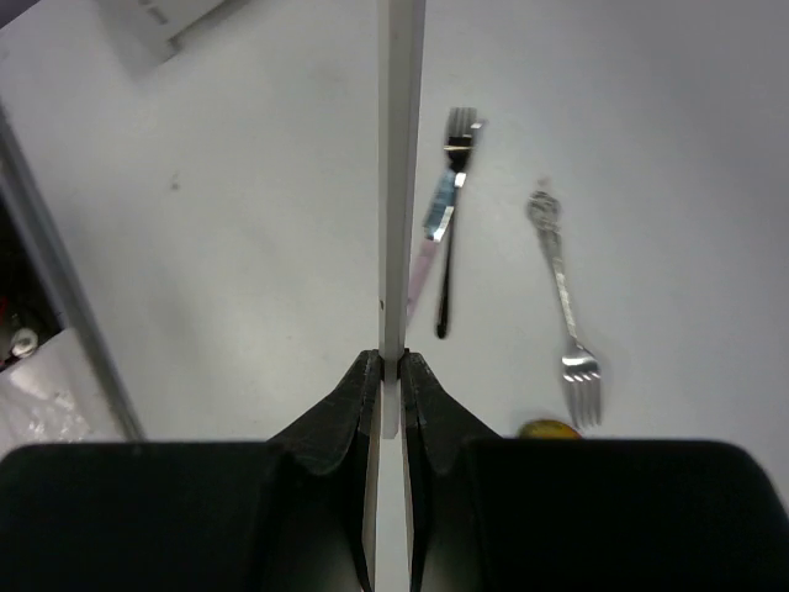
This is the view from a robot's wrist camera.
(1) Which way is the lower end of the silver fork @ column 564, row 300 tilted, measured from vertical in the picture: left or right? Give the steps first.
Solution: Ends: lower column 593, row 424; upper column 536, row 182
Result: Right
